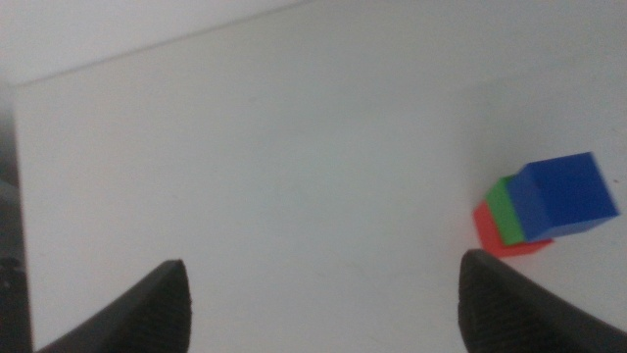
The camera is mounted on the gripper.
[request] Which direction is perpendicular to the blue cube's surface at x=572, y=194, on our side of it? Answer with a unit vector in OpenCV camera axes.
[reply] x=-0.07, y=-0.35, z=-0.93
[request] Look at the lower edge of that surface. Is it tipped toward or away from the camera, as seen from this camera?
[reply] toward
